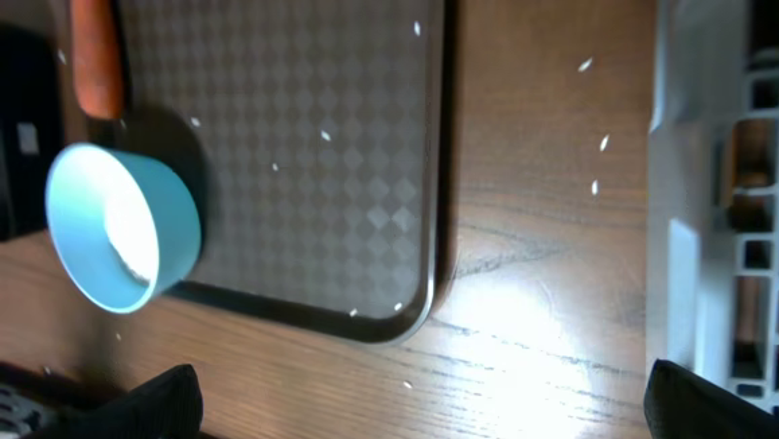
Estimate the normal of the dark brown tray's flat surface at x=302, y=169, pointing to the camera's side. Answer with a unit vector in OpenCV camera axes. (-0.46, 0.16, -0.88)
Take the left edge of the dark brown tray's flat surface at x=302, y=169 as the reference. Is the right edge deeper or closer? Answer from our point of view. closer
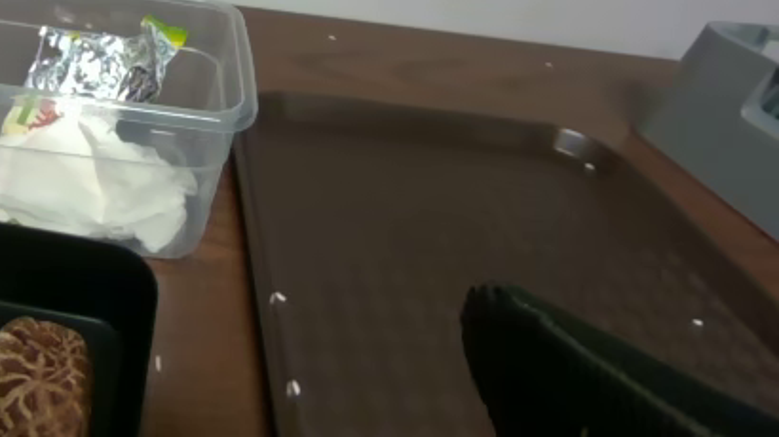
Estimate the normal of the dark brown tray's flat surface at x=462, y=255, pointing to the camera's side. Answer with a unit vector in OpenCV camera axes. (0.34, -0.73, -0.59)
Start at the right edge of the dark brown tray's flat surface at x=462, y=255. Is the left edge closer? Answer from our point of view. yes
